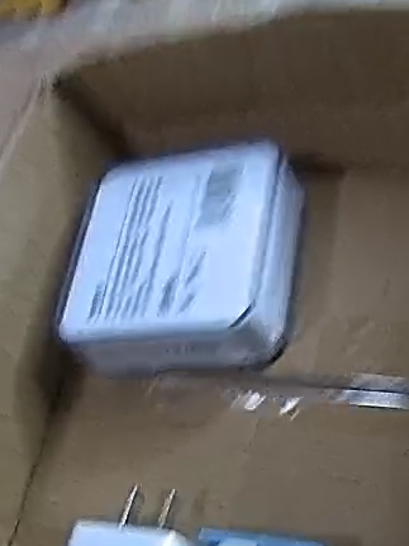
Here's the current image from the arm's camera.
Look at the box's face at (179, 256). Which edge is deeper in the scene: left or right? the left edge
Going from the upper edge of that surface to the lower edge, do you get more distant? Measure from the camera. no
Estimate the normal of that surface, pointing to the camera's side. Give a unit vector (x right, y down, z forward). [-0.42, -0.52, -0.74]
